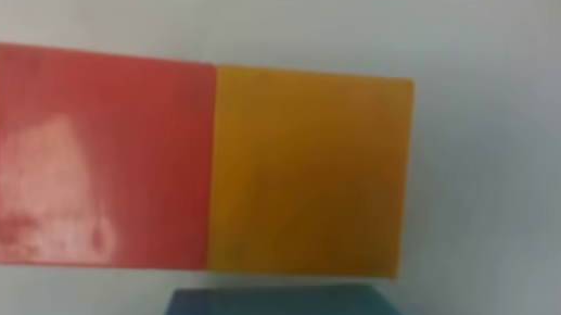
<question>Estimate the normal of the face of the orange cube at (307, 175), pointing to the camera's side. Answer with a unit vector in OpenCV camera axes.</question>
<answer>(0.18, -0.05, -0.98)</answer>
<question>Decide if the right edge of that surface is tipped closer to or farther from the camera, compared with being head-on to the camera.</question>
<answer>Farther from the camera.</answer>
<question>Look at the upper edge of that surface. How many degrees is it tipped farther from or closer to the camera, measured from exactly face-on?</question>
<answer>Farther from the camera by 1 degree.</answer>
